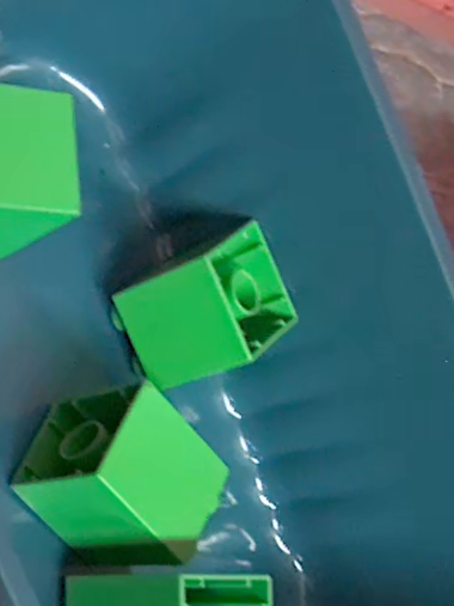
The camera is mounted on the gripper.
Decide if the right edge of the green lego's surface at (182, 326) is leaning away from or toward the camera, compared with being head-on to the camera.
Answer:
toward
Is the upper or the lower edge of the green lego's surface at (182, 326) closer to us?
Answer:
upper
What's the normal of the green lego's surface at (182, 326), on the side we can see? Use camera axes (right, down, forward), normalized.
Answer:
[-0.39, 0.39, -0.84]
